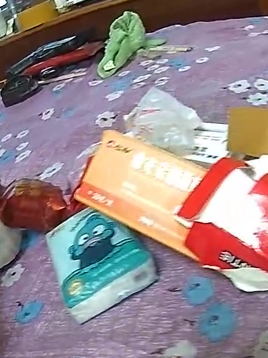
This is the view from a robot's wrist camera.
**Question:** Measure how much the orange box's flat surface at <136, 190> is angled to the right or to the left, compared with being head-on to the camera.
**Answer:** Left by 21 degrees.

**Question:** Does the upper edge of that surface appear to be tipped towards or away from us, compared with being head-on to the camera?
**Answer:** Away.

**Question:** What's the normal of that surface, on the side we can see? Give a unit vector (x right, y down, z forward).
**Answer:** (-0.35, -0.27, -0.90)

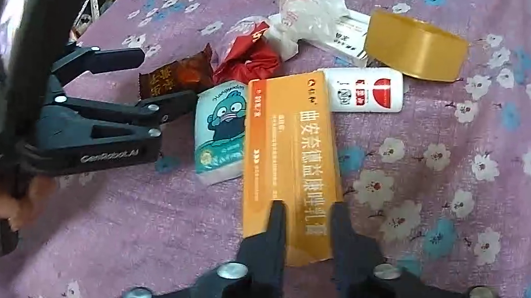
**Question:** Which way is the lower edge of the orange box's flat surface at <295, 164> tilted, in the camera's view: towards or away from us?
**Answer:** Towards.

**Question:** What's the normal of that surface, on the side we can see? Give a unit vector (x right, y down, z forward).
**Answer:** (-0.23, -0.42, -0.88)

